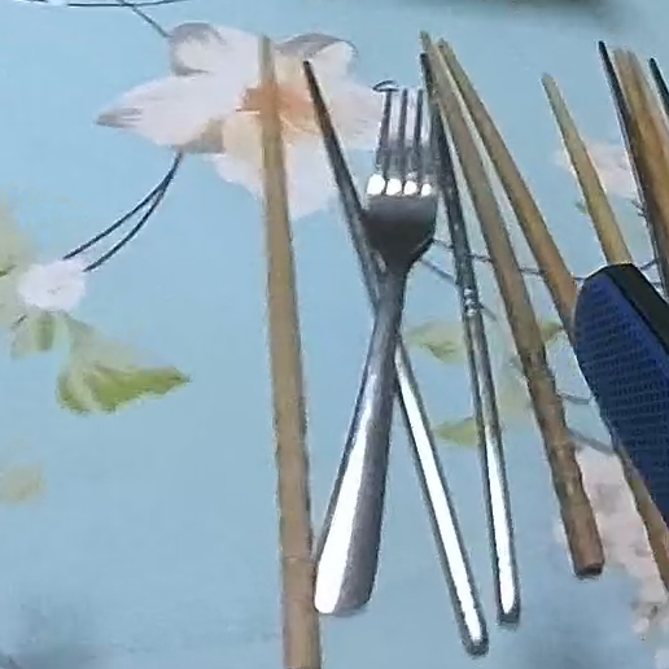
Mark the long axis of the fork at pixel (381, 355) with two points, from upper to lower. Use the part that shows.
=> (410, 88) and (337, 615)
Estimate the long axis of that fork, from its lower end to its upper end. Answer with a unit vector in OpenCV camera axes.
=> x=0.14, y=-0.81, z=0.57
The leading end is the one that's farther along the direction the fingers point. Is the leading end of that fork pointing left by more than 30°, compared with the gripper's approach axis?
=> No
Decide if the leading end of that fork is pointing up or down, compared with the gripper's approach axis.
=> Up
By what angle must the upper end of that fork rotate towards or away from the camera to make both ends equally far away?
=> Turn it 38° towards the camera
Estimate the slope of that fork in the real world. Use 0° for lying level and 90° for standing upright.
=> 0°
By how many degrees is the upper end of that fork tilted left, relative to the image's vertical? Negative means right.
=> -8
